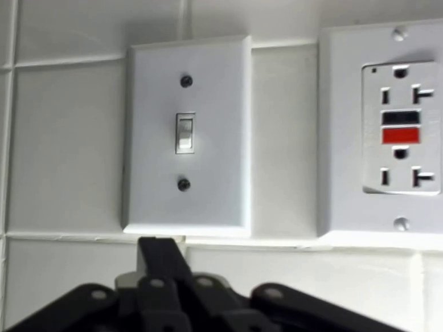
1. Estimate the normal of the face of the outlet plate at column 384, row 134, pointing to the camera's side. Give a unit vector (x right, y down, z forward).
x=0.04, y=-0.21, z=-0.98
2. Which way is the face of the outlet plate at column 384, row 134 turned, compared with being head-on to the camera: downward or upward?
up
